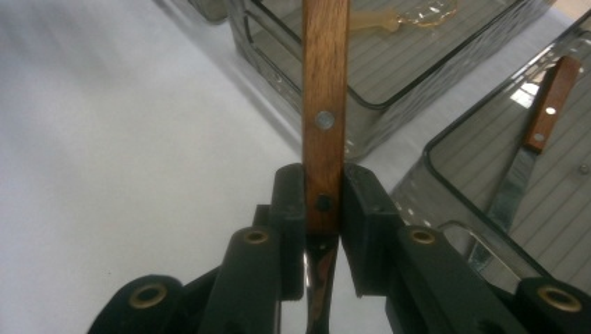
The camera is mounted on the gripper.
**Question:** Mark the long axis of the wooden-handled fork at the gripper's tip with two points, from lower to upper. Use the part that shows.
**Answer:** x=320, y=332 and x=326, y=0

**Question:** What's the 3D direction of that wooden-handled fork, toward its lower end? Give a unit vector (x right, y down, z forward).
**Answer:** x=-0.01, y=0.99, z=0.12

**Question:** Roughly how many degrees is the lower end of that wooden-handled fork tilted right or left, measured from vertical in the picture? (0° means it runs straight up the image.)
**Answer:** 1° left

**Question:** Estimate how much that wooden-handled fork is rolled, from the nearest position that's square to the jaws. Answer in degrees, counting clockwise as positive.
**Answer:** 0

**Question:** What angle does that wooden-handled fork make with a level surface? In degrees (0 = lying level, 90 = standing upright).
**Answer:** 29°

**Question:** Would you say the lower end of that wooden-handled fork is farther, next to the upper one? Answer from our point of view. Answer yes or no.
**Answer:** yes

